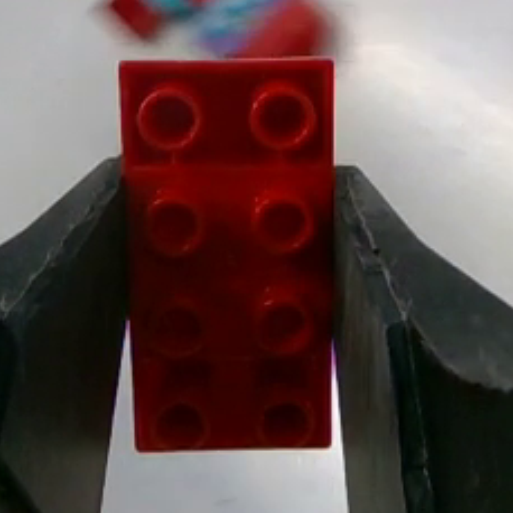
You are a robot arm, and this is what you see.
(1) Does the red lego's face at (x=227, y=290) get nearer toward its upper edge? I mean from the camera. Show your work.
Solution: Normal (right, down, forward): x=0.02, y=0.32, z=-0.95
Result: Yes.
